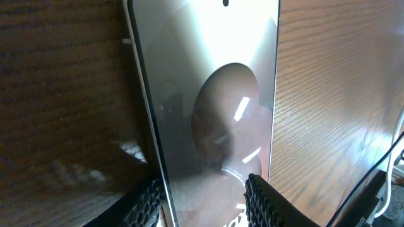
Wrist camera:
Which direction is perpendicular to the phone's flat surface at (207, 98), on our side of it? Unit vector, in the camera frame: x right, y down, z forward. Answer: (0.60, 0.27, -0.76)
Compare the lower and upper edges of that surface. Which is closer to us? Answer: upper
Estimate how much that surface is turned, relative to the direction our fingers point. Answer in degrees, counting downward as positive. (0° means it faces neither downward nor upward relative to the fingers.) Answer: -6
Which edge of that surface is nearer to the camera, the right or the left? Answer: left
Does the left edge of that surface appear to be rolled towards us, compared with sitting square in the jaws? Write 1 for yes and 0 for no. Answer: 1
